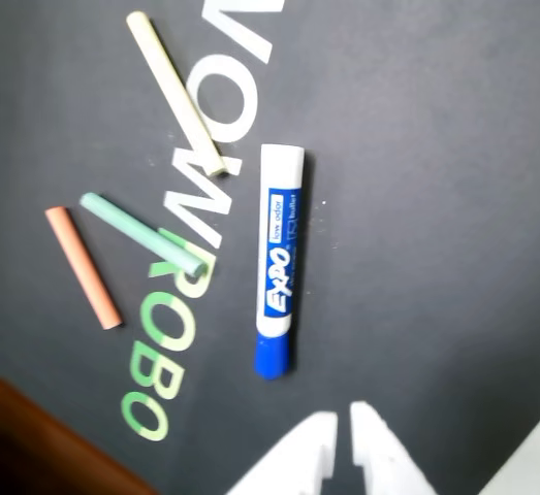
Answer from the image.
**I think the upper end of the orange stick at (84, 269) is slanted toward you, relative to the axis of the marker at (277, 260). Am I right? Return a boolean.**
False

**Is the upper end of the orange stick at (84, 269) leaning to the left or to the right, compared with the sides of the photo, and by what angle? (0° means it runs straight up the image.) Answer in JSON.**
{"direction": "left", "degrees": 27}

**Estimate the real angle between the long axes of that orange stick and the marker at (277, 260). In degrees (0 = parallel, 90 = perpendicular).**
28°.

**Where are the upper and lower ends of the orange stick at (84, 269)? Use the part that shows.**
(54, 207) and (114, 327)

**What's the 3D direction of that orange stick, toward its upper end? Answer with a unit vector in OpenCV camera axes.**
(-0.38, -0.92, -0.07)

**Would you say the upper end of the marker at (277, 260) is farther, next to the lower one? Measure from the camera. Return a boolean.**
False

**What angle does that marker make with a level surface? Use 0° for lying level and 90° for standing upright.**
1°.

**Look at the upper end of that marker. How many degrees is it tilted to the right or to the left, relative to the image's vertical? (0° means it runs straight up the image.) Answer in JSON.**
{"direction": "right", "degrees": 3}

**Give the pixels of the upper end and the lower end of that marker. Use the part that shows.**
(282, 145) and (271, 378)

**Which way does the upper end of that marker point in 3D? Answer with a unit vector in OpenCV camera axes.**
(0.04, -0.95, -0.32)

